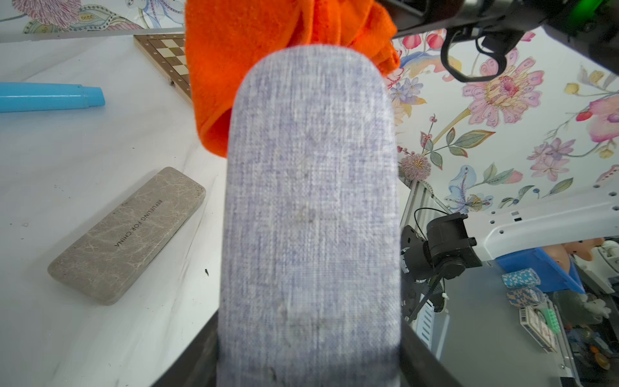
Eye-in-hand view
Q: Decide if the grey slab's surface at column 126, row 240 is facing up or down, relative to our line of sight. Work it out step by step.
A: Normal (right, down, forward): (0.46, -0.51, -0.73)
Result: up
